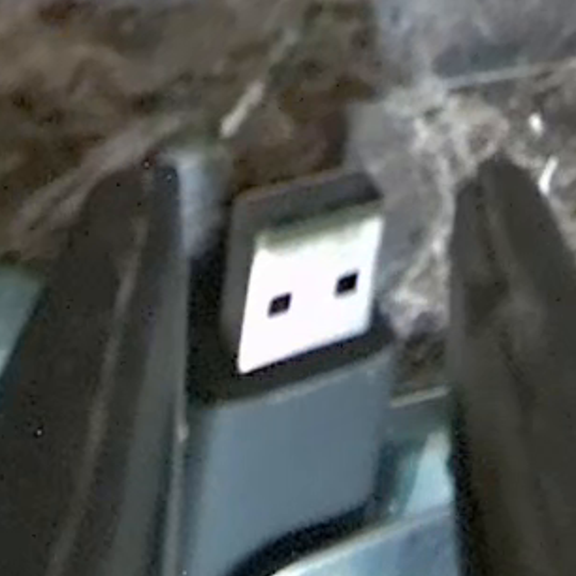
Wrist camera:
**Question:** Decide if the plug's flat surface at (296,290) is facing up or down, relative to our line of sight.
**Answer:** Down.

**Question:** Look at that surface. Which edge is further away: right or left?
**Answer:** Right.

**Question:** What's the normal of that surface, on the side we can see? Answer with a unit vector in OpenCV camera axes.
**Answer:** [0.48, 0.60, -0.64]

